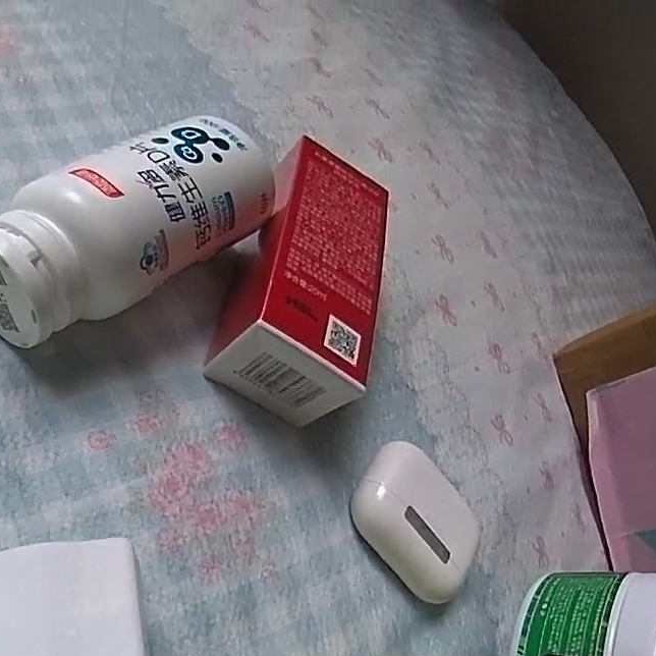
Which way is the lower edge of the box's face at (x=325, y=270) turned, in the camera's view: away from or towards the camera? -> Towards.
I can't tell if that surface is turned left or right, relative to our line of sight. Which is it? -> Right.
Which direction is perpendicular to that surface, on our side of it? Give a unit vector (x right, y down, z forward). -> x=0.59, y=-0.43, z=-0.69
